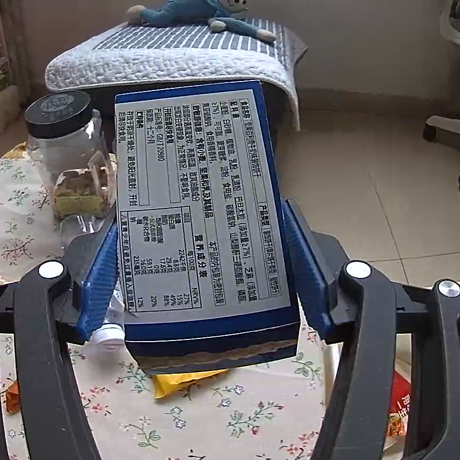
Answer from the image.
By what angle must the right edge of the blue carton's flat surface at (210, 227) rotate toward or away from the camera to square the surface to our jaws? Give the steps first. Normal (right, down, forward): x=0.05, y=-0.11, z=-0.99
Line between the fingertips: x=1.00, y=-0.01, z=0.07
Result: Turn it away from the camera by 1 degree
